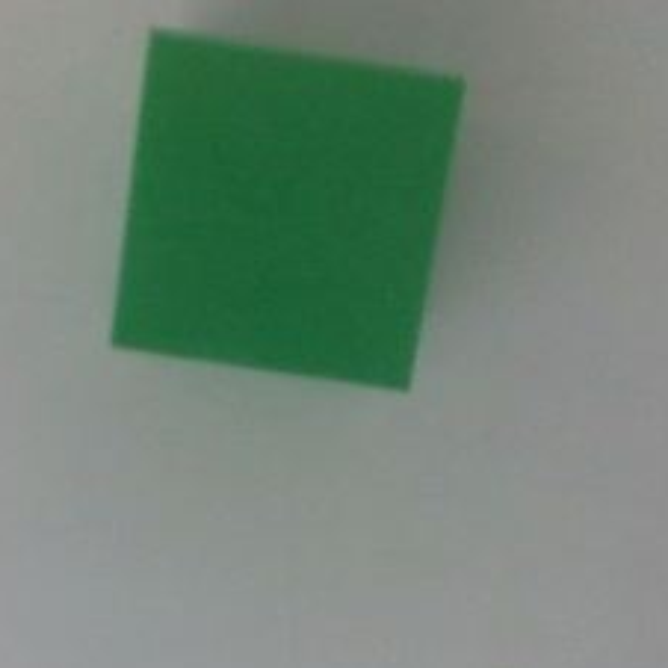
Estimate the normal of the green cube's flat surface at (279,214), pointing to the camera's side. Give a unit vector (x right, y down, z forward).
(0.06, 0.05, -1.00)
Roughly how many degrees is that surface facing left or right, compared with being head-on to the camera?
right by 1 degree
